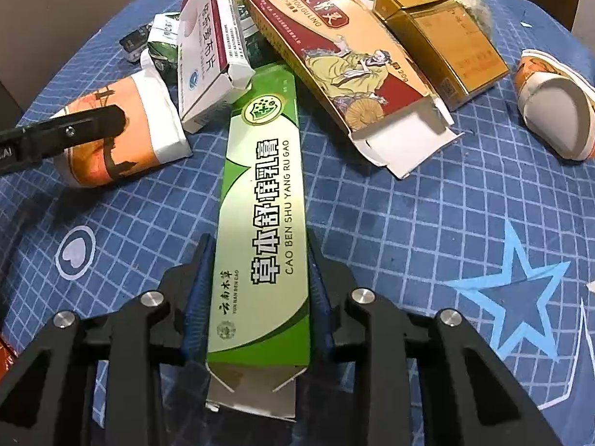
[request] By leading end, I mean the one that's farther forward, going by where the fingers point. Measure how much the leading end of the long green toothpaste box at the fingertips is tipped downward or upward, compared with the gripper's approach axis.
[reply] 40 degrees up
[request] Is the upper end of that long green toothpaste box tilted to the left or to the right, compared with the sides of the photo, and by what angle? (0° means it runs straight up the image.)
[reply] 2 degrees right
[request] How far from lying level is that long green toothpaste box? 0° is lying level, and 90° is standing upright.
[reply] 0 degrees
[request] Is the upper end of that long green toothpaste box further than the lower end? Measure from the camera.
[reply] Yes
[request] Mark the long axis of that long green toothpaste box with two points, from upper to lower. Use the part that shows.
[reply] (267,64) and (253,419)
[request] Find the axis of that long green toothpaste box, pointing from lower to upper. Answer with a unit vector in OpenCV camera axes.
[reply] (-0.03, -0.90, 0.43)
